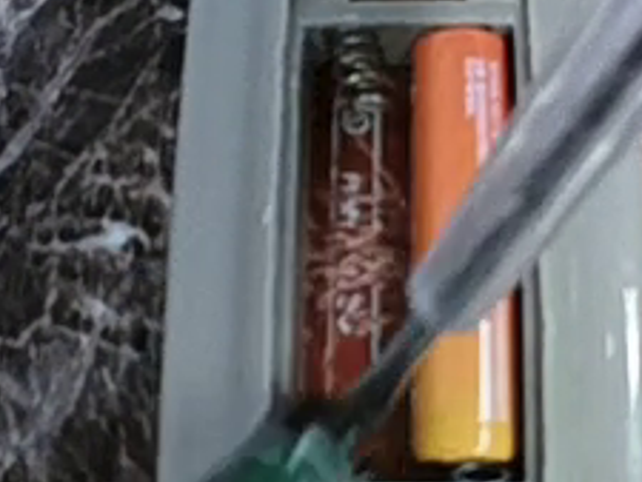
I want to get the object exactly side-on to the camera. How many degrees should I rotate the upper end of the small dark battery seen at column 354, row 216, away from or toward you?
Turn it toward me by 18 degrees
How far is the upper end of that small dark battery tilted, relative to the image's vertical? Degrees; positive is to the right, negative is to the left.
4
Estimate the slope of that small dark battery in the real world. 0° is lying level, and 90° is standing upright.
1 degree
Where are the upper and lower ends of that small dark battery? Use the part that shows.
column 366, row 32 and column 342, row 399
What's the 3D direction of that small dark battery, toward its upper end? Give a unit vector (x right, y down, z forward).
[0.07, -0.96, 0.27]
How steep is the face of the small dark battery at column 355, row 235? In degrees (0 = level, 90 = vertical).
4 degrees
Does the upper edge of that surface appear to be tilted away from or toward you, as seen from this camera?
Away
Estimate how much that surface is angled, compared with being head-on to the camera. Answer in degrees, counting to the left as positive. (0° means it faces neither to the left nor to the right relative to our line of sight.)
3
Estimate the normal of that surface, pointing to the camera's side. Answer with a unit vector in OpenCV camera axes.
[-0.09, -0.28, -0.96]
